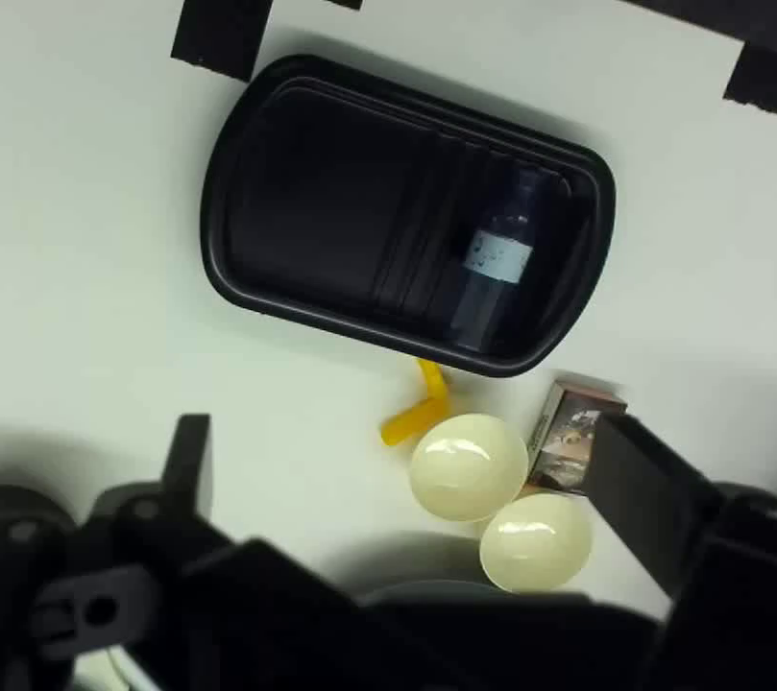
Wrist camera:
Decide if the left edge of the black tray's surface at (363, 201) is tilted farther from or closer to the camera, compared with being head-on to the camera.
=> Closer to the camera.
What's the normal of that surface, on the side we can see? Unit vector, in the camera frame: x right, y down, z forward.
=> (0.20, 0.31, -0.93)
